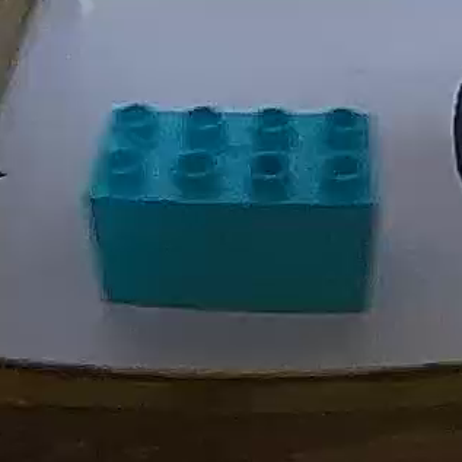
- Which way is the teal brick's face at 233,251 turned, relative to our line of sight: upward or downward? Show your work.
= Normal (right, down, forward): (-0.09, 0.73, -0.68)
Result: down
